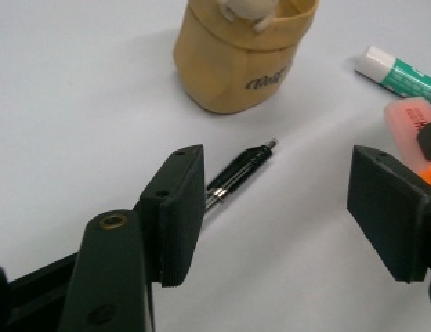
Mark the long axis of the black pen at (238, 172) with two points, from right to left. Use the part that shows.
(275, 138) and (200, 206)
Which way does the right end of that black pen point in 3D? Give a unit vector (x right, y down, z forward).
(0.69, -0.58, 0.43)
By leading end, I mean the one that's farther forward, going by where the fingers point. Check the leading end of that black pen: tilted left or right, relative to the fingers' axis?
right
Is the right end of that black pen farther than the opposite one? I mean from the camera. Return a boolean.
true
